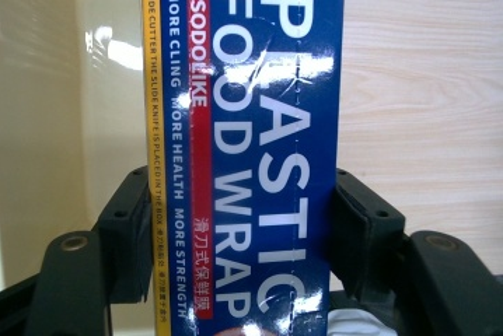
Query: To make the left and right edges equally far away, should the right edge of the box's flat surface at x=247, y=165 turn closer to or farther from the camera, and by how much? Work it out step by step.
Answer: Normal (right, down, forward): (0.21, 0.12, -0.97)
Result: turn it 12 deg closer to the camera
